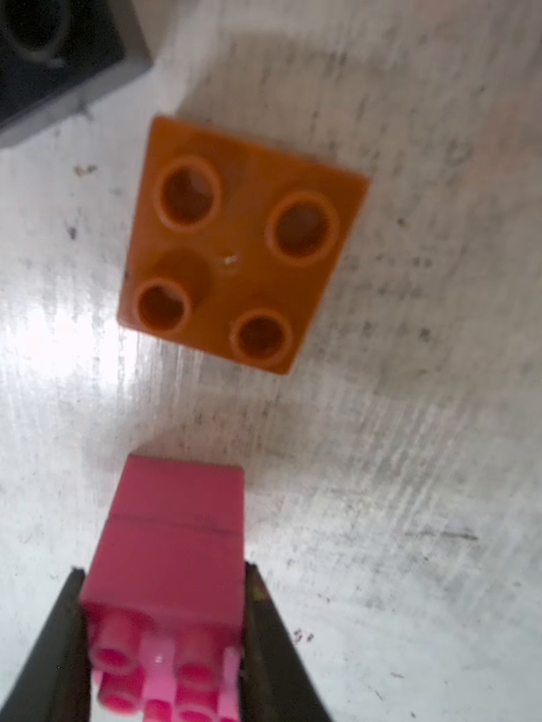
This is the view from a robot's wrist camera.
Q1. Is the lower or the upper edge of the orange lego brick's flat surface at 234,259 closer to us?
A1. the upper edge

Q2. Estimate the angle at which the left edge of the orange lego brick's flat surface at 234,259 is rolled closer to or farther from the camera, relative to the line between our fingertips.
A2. farther from the camera by 9°

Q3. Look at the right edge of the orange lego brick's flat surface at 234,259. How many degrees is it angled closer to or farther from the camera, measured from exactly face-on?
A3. 0°

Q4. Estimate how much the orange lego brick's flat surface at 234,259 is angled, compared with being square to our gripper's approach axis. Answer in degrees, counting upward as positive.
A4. -1

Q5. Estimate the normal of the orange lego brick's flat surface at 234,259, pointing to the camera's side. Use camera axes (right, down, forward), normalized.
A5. [0.07, 0.45, -0.89]

